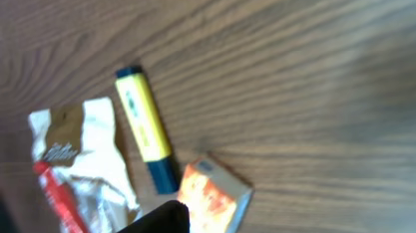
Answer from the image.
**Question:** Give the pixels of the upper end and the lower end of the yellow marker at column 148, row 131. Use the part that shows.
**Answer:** column 125, row 67 and column 171, row 193

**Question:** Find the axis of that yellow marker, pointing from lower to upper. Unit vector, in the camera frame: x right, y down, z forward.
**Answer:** (-0.30, -0.95, -0.11)

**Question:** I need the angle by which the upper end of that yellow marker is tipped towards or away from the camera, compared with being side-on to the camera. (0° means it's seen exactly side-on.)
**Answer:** 6° towards

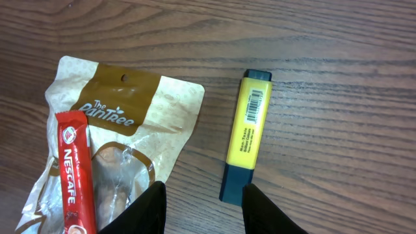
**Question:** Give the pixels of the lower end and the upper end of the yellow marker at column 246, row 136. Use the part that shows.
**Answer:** column 231, row 203 and column 260, row 70

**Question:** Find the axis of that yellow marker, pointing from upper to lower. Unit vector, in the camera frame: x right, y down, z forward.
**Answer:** (-0.21, 0.98, 0.05)

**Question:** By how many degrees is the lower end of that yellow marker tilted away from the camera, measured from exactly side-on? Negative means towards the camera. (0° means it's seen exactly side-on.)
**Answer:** 6

